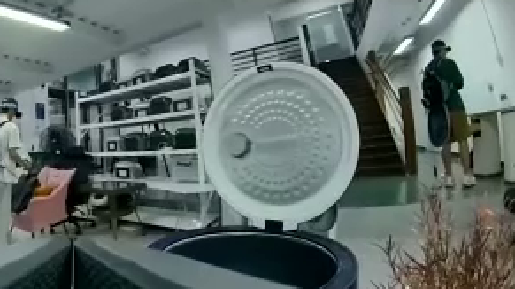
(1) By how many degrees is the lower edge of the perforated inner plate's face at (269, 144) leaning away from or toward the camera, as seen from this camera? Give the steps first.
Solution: Normal (right, down, forward): x=-0.31, y=-0.01, z=-0.95
Result: 1° toward
